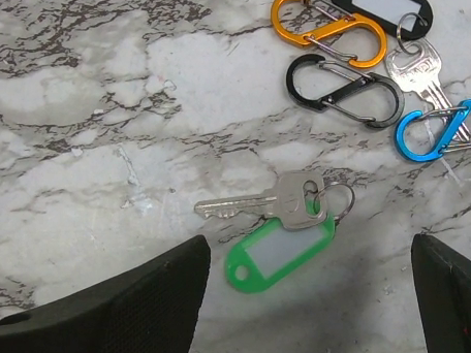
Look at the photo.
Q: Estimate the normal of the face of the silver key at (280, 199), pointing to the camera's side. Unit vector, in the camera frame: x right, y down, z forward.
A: [-0.12, -0.20, -0.97]
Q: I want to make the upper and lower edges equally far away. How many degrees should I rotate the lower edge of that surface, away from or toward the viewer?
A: turn it away from the viewer by 8 degrees
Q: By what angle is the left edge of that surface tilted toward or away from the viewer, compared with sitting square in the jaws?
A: toward by 6 degrees
